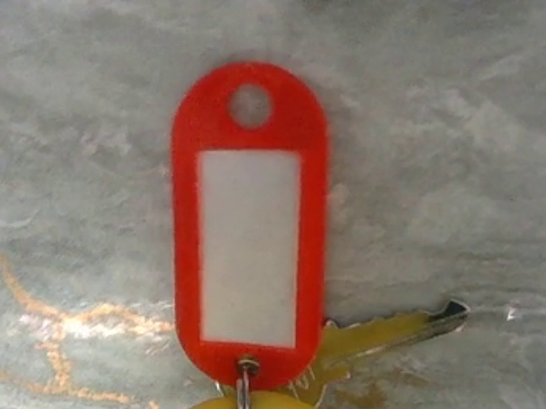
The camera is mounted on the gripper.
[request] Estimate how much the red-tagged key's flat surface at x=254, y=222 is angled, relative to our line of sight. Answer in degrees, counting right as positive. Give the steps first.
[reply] Normal (right, down, forward): [-0.09, 0.24, -0.97]
Result: -7
